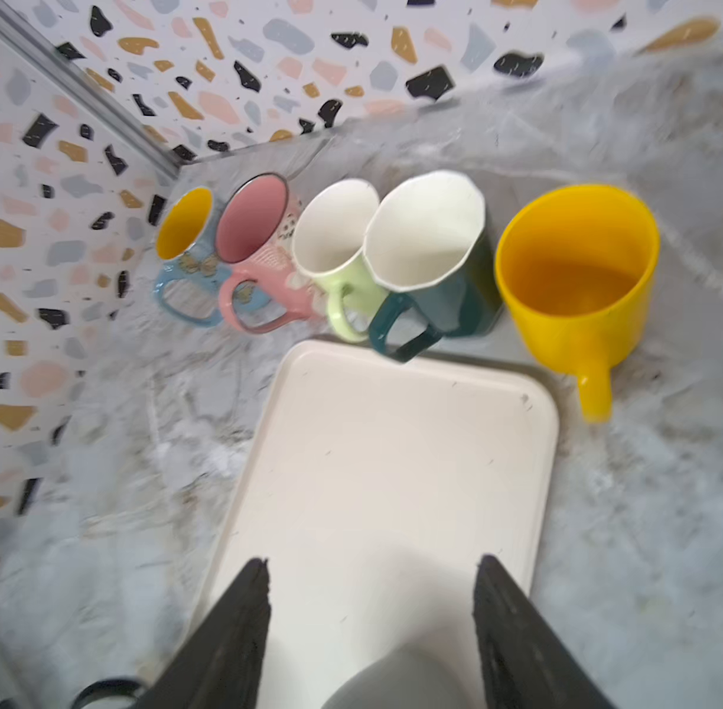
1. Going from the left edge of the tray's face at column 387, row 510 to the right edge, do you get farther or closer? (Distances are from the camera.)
Closer
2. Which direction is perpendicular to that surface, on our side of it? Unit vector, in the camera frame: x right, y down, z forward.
x=-0.50, y=-0.35, z=-0.79
